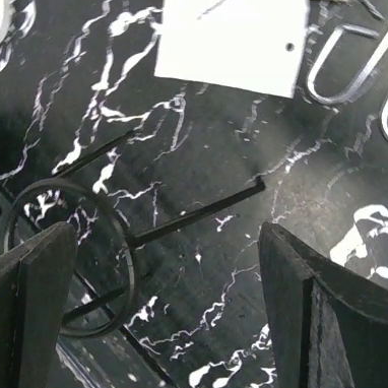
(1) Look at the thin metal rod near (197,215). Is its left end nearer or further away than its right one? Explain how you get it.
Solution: Ends: left (128,245); right (265,185)
Axis, right to left (right, down, forward): x=-0.81, y=0.38, z=0.46
Result: further away
